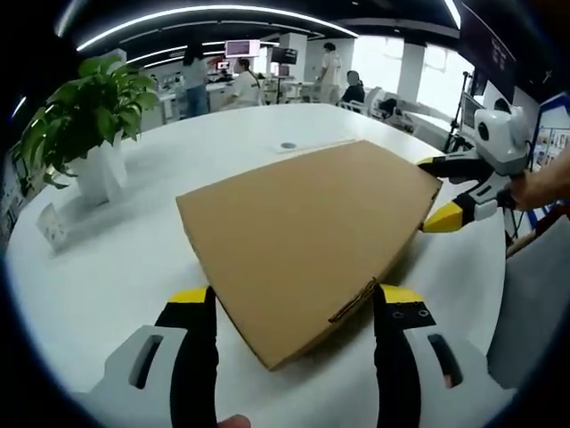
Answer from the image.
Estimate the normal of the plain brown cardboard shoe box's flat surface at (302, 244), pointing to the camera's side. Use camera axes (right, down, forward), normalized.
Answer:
(0.05, -0.72, -0.69)
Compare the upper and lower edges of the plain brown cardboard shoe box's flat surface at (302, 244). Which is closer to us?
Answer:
the lower edge
